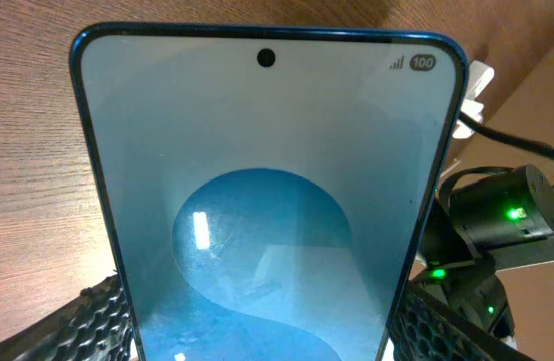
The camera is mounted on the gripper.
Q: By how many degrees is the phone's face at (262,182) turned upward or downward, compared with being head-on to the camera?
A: 28° downward
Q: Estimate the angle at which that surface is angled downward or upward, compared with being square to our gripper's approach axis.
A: 2° downward
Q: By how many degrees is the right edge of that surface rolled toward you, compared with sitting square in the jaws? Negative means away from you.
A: 0
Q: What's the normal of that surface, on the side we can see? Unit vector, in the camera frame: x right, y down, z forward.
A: [0.01, 0.46, -0.89]
